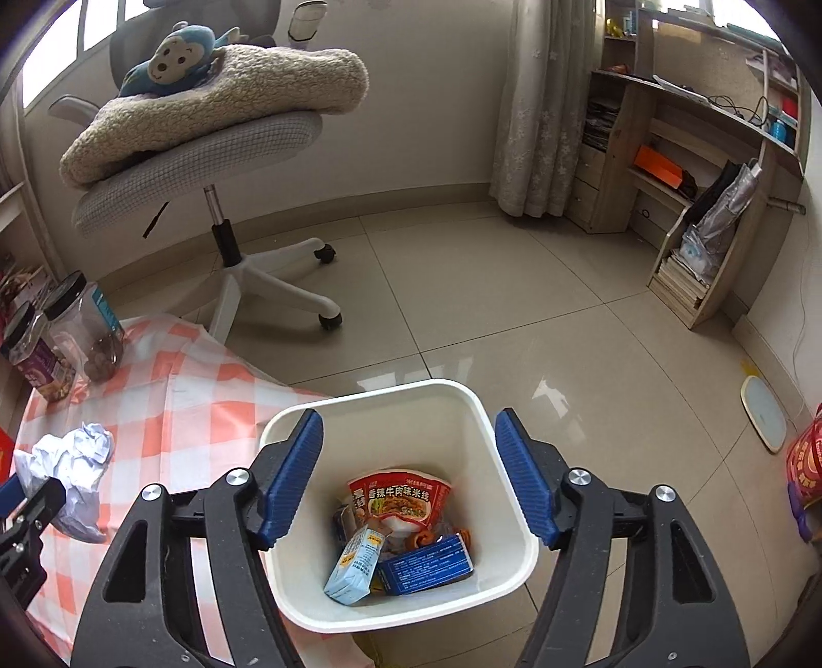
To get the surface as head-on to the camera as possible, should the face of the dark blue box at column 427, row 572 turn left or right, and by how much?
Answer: turn it 3° right
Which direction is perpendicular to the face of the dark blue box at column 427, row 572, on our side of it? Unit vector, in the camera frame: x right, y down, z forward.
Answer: (-0.10, -0.55, -0.83)
